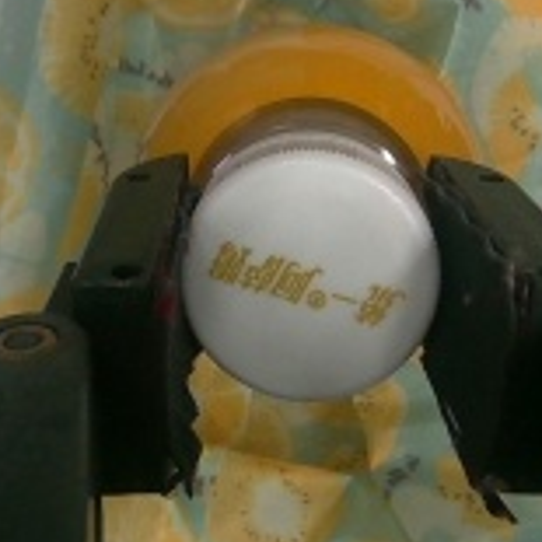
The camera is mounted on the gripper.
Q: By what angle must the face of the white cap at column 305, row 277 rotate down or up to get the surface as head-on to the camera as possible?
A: turn it up by 19°
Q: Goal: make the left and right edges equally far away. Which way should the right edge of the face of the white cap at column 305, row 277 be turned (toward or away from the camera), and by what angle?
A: turn it toward the camera by 2°
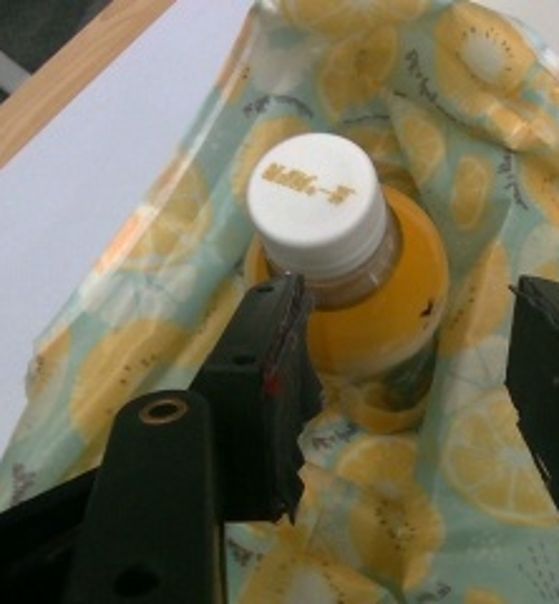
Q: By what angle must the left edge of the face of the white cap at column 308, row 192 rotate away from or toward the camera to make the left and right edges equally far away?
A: turn it toward the camera by 14°
